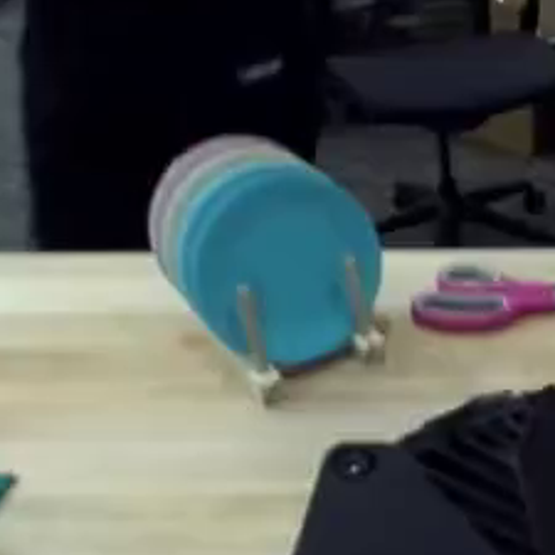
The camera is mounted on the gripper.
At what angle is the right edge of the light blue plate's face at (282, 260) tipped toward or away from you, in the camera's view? 21 deg away
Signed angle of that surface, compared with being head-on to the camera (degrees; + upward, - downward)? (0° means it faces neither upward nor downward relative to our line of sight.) -13
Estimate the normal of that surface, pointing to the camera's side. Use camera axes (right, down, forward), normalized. [0.35, 0.22, -0.91]
